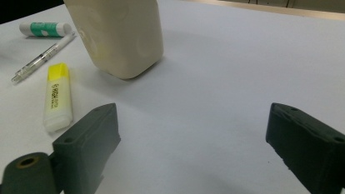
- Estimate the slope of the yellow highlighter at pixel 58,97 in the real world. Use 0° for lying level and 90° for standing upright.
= 0 degrees
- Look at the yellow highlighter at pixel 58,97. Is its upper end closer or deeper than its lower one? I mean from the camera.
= Deeper
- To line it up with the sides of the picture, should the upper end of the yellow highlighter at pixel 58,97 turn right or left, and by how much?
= 0 degrees
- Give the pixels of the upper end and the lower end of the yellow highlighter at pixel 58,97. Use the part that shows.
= 58,62 and 58,131
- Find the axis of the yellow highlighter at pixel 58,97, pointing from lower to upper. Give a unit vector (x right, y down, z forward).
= (-0.42, -0.59, 0.68)
